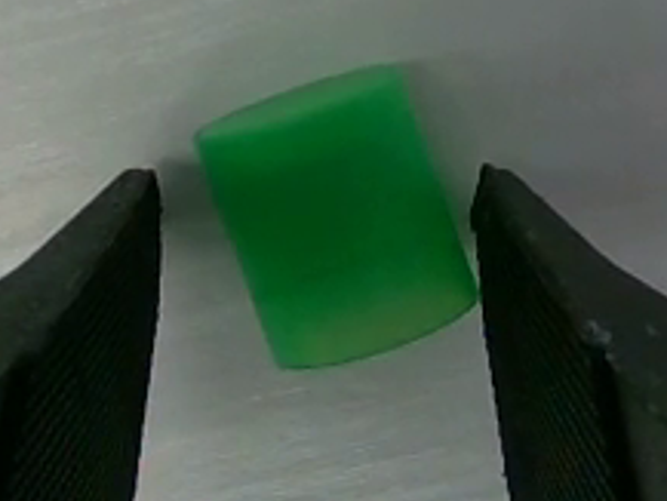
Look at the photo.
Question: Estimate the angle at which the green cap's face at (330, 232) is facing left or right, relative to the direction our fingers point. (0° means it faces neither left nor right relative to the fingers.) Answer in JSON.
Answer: {"direction": "left", "degrees": 6}

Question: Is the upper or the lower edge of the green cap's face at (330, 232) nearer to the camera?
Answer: Upper.

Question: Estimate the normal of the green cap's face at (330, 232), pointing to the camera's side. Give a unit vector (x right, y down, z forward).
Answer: (-0.07, 0.36, -0.93)

